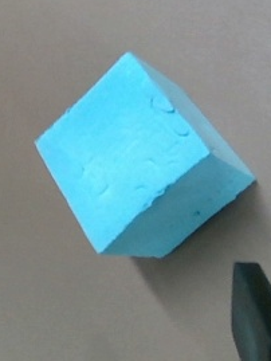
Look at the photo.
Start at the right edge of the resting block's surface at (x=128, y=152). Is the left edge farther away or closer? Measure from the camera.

farther away

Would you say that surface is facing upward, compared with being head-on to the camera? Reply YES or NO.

YES

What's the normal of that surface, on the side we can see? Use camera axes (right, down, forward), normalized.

(-0.47, -0.13, -0.88)

